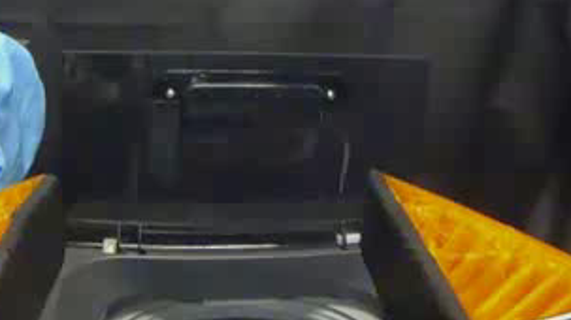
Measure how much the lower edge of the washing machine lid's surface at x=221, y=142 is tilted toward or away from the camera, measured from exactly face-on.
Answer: 26° away
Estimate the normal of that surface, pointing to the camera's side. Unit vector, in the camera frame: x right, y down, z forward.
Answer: x=0.11, y=0.46, z=-0.88
